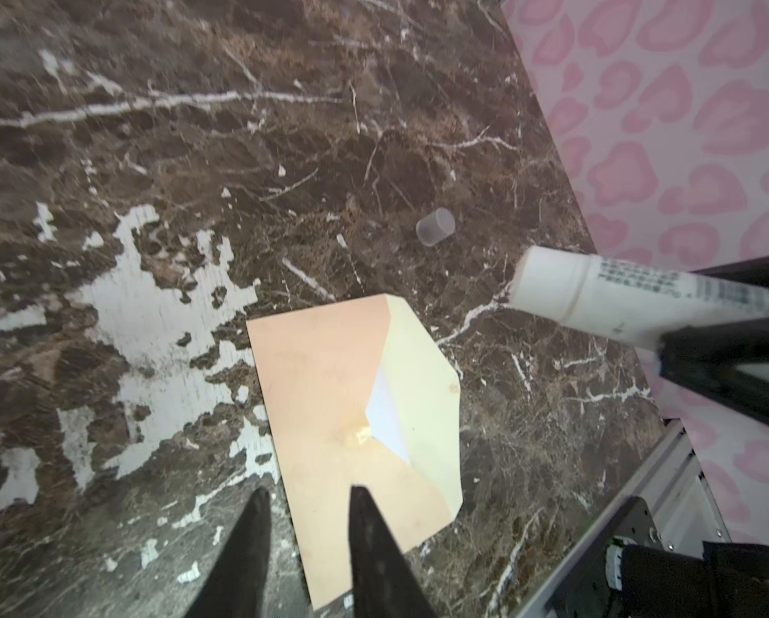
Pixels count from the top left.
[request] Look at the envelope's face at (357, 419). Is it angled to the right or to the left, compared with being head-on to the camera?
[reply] right
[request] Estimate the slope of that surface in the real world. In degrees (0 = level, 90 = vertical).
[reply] 1°
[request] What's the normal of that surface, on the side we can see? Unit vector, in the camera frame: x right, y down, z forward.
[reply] (0.65, -0.25, -0.72)
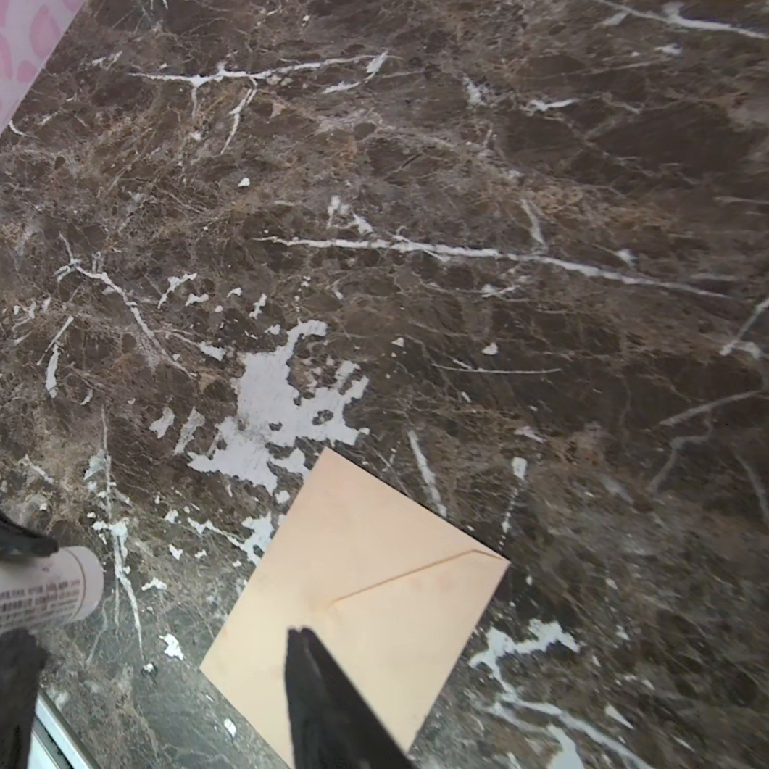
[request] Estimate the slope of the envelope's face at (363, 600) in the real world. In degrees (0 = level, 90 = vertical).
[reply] 1°
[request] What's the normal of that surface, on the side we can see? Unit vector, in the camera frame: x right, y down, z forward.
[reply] (-0.05, -0.27, -0.96)
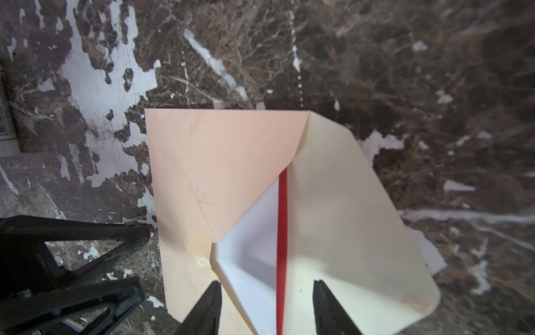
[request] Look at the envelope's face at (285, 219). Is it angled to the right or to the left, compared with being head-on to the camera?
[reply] left
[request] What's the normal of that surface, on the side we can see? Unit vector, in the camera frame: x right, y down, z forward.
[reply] (-0.33, 0.21, -0.92)
